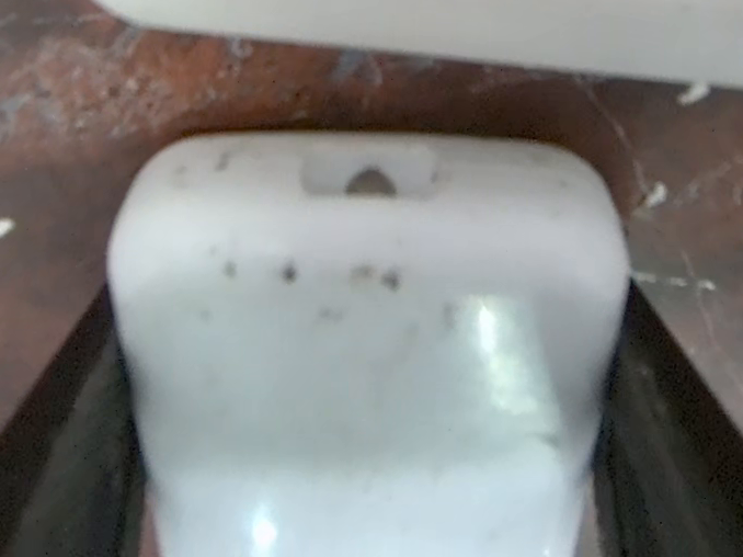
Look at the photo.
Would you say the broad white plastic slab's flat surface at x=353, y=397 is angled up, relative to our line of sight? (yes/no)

No

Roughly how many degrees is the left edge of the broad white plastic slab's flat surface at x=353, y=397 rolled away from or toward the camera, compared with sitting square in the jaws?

Away by 1 degree

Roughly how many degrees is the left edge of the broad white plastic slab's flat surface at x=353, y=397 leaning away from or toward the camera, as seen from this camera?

Away by 2 degrees

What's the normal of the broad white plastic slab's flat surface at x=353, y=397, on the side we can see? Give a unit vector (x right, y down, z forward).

x=-0.01, y=0.66, z=-0.75

